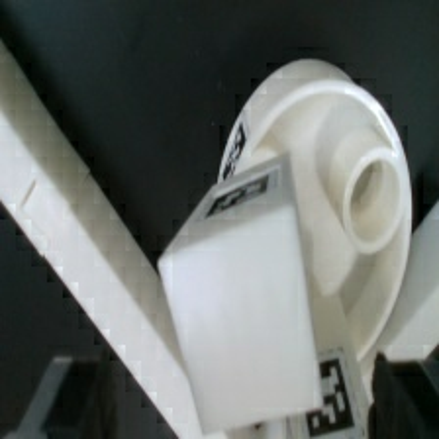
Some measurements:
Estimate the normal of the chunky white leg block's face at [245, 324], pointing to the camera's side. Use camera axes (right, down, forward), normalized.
[-0.12, 0.40, -0.91]

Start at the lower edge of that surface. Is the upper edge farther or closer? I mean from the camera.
Closer.

